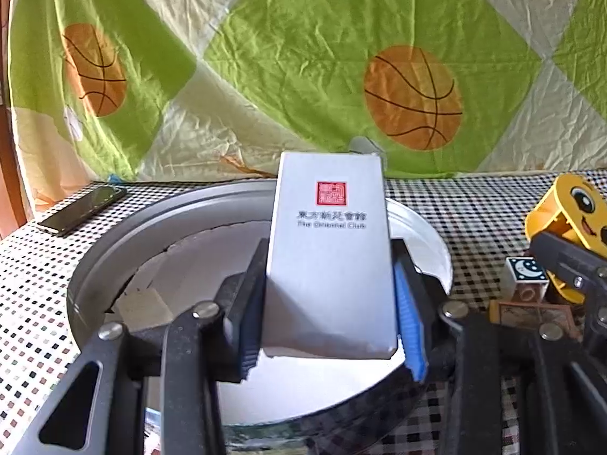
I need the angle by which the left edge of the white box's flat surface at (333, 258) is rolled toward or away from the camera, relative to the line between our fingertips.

1 degree toward

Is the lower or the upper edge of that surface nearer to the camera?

Lower

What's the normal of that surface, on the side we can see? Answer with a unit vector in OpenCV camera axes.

[-0.03, -0.46, -0.89]

